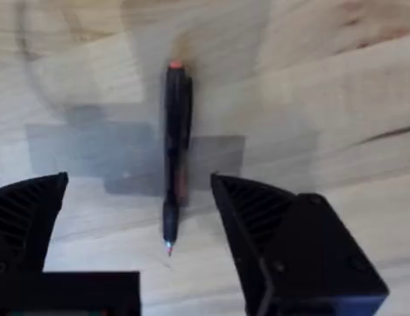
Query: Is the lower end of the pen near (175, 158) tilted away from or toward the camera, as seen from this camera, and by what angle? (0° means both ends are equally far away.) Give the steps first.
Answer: Ends: lower (169, 255); upper (182, 61)
Axis, upper to lower (right, down, forward): (-0.10, 0.87, 0.49)
Result: 33 degrees away
